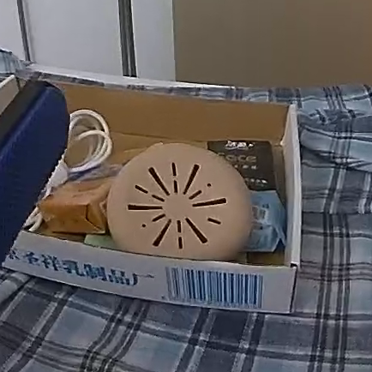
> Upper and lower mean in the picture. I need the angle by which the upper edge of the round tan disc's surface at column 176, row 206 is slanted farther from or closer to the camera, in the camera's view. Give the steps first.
Normal (right, down, forward): x=-0.11, y=-0.37, z=-0.92
Result: farther by 20 deg
